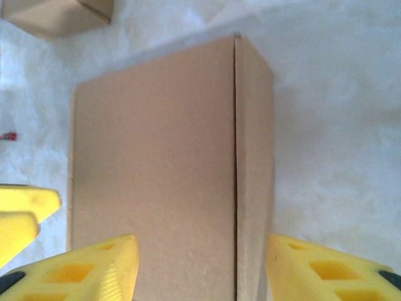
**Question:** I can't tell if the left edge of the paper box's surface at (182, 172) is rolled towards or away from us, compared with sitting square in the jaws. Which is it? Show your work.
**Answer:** Normal (right, down, forward): (-0.55, -0.06, -0.84)
Line between the fingertips: (1.00, 0.00, 0.00)
Result: Away

